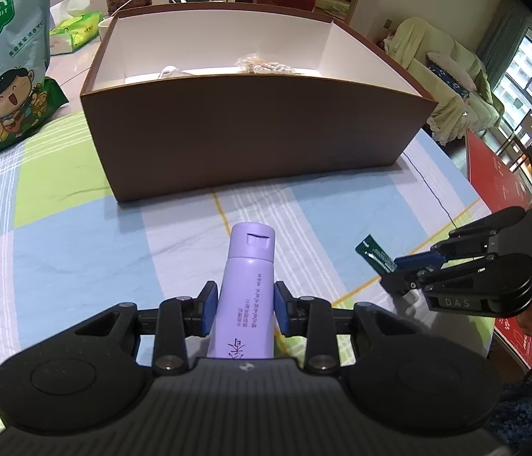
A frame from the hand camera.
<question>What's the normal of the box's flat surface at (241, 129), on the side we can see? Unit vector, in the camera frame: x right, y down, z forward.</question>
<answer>(0.32, 0.86, -0.40)</answer>
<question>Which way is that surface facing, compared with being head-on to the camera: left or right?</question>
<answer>right</answer>
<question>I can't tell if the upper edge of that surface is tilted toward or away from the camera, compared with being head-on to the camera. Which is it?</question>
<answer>toward the camera</answer>
